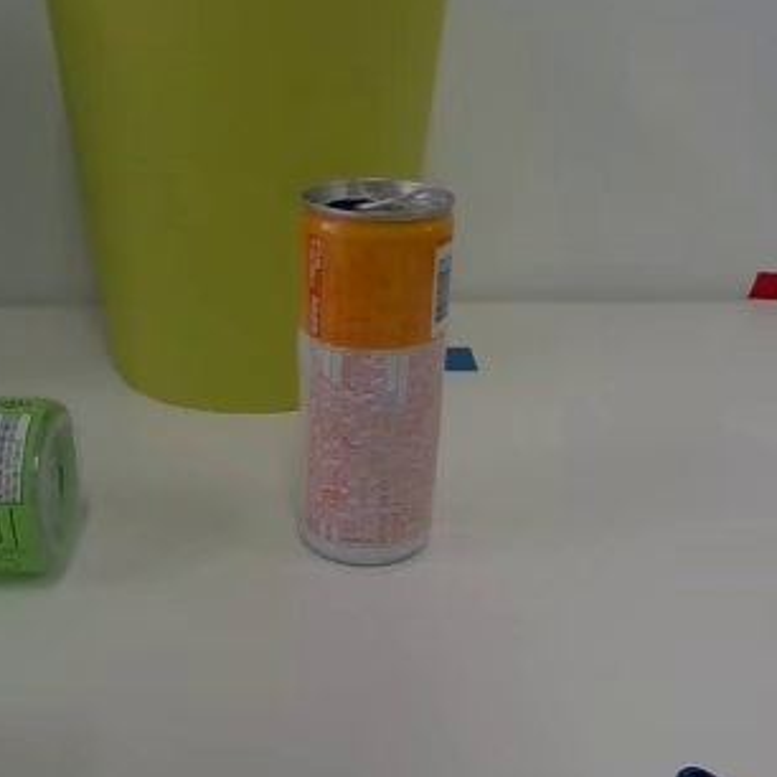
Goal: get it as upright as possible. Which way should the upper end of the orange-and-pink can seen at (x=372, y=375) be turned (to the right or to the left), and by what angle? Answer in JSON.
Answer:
{"turn": "left", "degrees": 1}
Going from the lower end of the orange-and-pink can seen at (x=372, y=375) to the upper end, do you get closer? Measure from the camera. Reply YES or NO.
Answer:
YES
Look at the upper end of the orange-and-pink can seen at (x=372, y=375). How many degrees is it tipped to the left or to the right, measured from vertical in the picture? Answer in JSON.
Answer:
{"direction": "right", "degrees": 3}
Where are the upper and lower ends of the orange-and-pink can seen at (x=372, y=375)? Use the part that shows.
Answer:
(x=383, y=178) and (x=361, y=563)
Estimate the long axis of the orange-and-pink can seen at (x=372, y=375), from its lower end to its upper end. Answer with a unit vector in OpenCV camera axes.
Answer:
(0.06, -0.92, -0.39)
